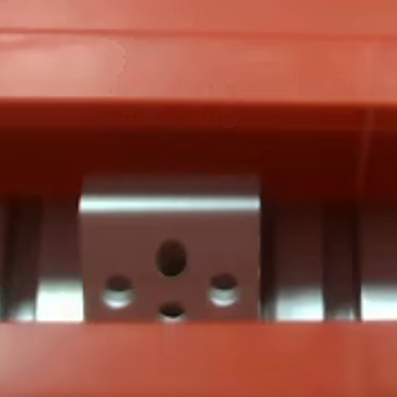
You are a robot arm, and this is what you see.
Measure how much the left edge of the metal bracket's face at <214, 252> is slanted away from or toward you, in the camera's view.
3° away.

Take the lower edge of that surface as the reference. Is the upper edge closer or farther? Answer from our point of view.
Closer.

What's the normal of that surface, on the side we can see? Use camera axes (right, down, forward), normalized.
(-0.06, 0.53, -0.84)

